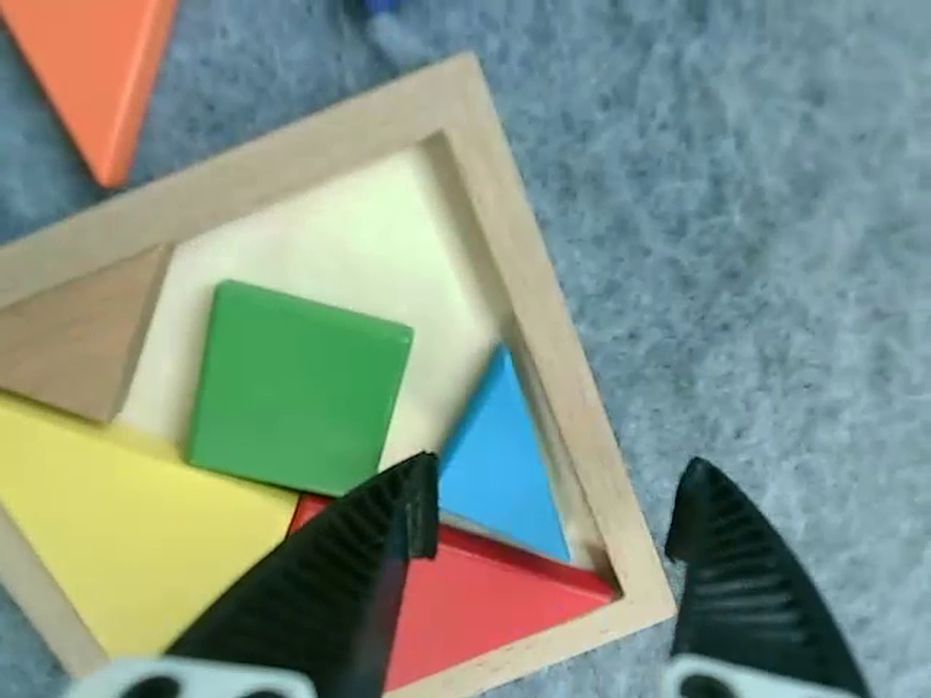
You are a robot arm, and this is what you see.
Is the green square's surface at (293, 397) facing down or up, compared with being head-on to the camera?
Down.
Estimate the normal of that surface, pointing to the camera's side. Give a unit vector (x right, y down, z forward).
x=0.06, y=0.29, z=-0.95
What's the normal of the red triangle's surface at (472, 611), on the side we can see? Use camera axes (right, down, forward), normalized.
x=0.09, y=0.29, z=-0.95
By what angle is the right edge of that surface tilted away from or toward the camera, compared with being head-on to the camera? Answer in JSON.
{"direction": "away", "degrees": 7}
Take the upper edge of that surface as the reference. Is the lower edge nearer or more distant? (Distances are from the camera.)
More distant.
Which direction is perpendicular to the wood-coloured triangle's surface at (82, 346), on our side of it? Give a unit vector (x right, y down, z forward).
x=0.05, y=0.26, z=-0.96
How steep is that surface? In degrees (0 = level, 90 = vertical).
1°.
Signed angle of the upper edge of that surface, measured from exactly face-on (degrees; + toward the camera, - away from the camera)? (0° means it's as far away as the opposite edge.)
17
